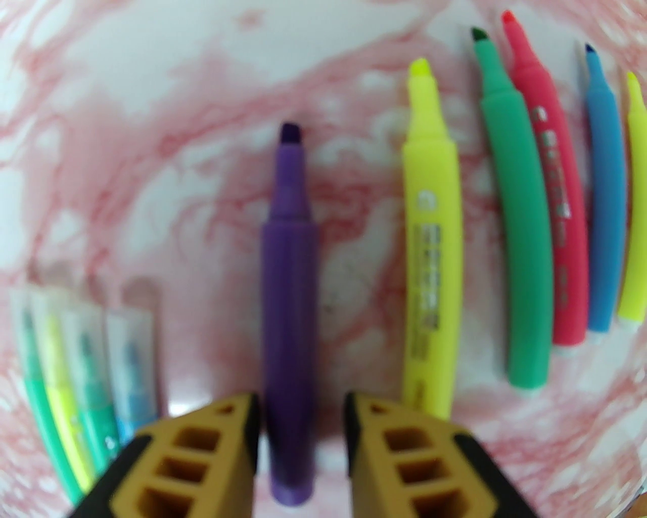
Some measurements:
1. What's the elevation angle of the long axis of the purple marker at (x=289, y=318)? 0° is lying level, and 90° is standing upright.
2 degrees
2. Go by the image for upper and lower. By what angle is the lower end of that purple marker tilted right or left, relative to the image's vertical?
0 degrees
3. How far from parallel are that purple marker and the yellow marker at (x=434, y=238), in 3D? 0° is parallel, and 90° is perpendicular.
1 degree
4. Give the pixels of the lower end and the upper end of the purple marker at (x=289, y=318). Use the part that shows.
(x=292, y=506) and (x=289, y=123)
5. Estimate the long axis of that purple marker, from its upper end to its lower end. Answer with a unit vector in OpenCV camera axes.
[0.00, 1.00, 0.06]
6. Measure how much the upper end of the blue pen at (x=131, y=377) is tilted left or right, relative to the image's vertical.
4 degrees left
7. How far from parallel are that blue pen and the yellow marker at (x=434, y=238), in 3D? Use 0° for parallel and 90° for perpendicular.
8 degrees
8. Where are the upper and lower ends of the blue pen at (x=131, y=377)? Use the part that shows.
(x=130, y=308) and (x=138, y=445)
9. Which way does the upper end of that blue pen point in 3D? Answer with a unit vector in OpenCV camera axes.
[0.05, -1.00, 0.06]
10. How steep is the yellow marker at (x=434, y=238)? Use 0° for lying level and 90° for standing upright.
3 degrees
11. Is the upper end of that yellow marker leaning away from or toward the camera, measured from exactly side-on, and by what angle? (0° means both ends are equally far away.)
1 degree toward the camera
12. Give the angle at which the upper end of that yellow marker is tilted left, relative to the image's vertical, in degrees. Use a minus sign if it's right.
1
